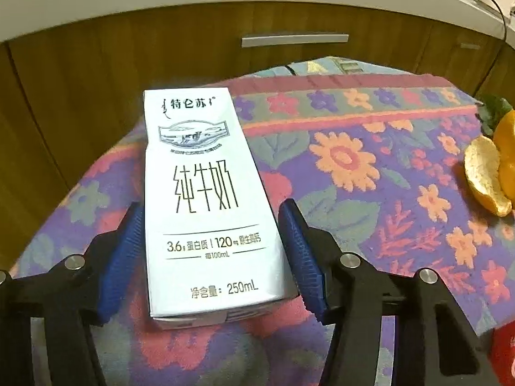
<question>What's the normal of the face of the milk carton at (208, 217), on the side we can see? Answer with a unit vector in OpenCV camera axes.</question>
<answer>[0.17, -0.59, -0.79]</answer>
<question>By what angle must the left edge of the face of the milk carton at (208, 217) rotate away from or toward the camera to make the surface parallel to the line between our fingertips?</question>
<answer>Turn it away from the camera by 2°.</answer>
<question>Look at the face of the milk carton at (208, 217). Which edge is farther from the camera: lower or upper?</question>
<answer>Upper.</answer>
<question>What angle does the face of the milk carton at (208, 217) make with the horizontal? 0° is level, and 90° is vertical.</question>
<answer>4°.</answer>
